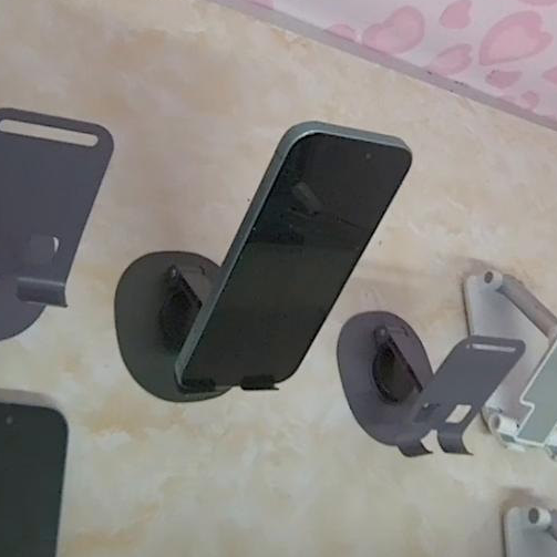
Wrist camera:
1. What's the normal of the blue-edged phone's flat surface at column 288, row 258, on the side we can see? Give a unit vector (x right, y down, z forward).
[0.39, 0.68, -0.61]
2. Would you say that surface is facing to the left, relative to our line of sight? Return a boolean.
False
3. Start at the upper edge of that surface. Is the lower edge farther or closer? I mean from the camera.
Farther
